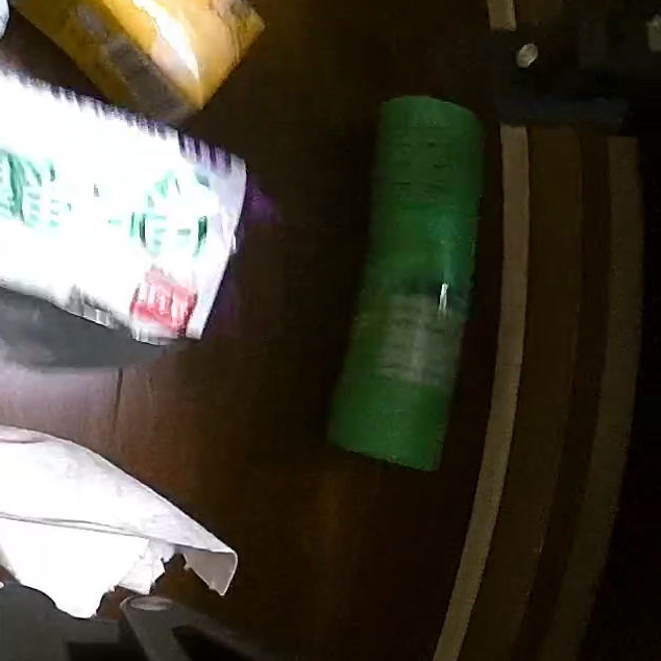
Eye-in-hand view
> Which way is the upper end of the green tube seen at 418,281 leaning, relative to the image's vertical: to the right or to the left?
right
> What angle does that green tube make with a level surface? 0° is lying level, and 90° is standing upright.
4 deg
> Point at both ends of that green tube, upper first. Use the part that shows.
436,98 and 378,461
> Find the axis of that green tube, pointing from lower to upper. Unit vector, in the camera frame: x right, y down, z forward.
[0.21, -0.98, -0.04]
